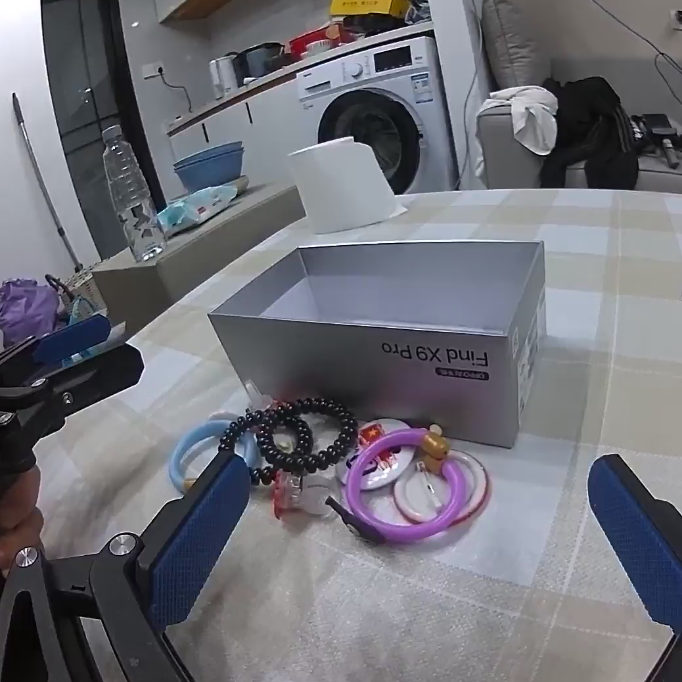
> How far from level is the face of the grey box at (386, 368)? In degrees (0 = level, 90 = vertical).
90 degrees
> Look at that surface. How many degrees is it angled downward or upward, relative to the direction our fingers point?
23 degrees down
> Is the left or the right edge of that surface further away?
Left
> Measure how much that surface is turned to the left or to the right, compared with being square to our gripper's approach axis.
25 degrees left
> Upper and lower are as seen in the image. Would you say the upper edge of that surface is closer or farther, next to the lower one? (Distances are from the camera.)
Closer
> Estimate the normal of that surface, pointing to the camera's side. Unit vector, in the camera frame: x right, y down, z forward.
x=-0.53, y=0.57, z=-0.64
